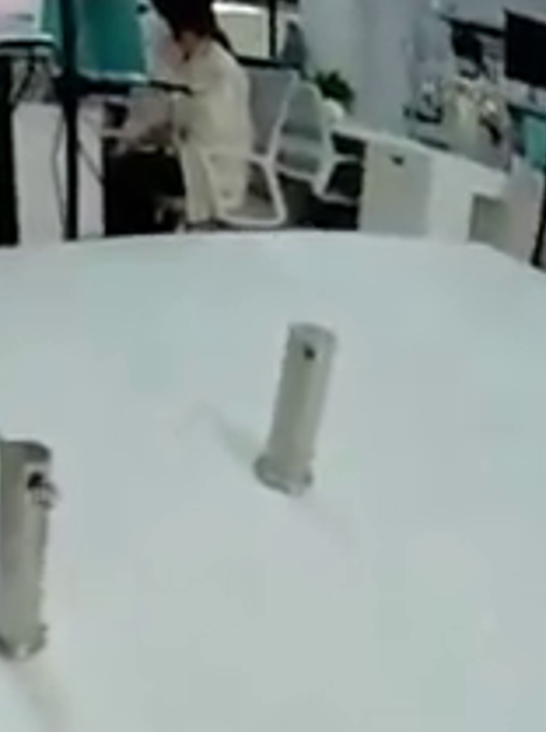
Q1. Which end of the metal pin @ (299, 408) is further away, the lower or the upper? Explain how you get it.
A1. Ends: upper (313, 324); lower (282, 491)
Axis, lower to upper (right, down, forward): x=0.17, y=-0.92, z=-0.36
Result: the lower end

